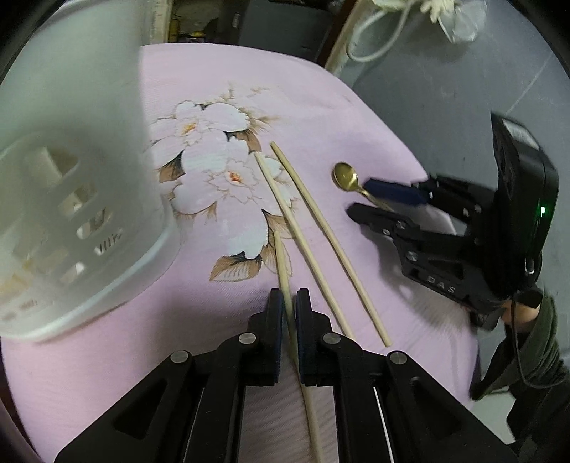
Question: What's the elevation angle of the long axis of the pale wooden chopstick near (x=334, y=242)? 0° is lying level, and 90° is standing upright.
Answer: 2 deg

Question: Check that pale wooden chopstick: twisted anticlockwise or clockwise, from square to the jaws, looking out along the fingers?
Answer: anticlockwise

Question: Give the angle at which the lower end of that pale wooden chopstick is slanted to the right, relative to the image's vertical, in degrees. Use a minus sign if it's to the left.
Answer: 30

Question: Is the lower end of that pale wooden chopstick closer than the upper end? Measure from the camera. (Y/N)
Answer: Y

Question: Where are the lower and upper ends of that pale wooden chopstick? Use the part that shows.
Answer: (x=389, y=346) and (x=271, y=141)

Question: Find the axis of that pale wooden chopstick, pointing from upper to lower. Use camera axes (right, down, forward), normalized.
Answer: [0.44, 0.83, -0.34]

